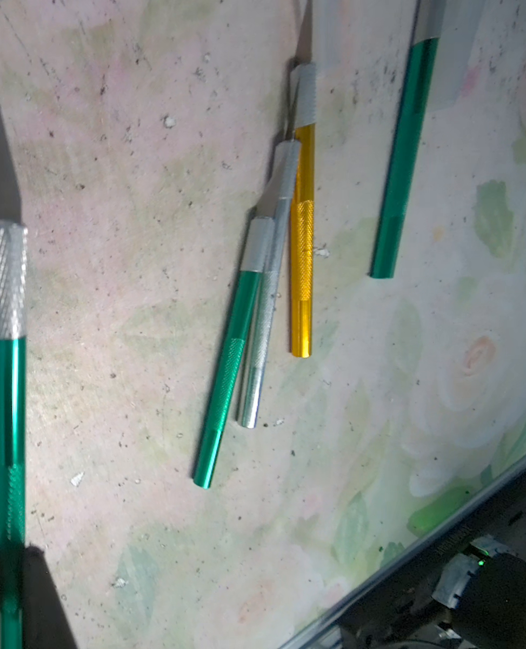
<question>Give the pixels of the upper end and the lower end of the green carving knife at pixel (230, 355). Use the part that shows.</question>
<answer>(264, 216) and (199, 486)</answer>
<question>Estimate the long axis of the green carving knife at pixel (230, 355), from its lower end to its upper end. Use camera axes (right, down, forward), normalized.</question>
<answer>(0.21, -0.98, -0.07)</answer>
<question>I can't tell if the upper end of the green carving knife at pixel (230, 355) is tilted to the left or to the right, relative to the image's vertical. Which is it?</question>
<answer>right</answer>
